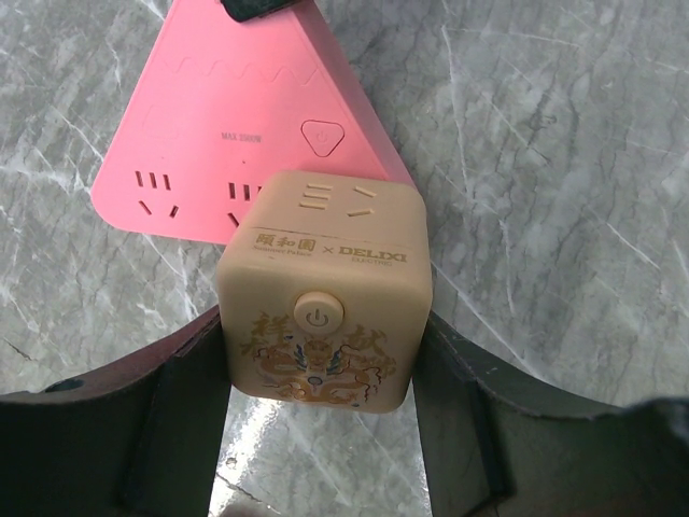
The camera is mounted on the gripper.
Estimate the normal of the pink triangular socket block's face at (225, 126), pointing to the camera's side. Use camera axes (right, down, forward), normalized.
(-0.15, 0.49, -0.86)
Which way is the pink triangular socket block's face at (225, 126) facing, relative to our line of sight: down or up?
Down
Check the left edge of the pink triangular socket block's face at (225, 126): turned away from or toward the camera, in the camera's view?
Away
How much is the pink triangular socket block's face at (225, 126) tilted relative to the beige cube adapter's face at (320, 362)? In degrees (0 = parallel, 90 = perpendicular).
5 degrees
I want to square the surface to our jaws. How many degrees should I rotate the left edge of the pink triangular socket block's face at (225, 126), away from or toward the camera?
Turn it toward the camera by 8 degrees
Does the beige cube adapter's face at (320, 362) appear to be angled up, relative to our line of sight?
No
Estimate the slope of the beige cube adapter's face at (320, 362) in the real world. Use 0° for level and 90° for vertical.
38 degrees
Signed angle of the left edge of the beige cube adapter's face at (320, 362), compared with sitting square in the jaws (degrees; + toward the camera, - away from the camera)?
-4
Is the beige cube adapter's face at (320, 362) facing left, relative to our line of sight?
Yes
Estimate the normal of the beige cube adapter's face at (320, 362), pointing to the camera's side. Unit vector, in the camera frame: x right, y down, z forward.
(-0.08, 0.54, -0.84)
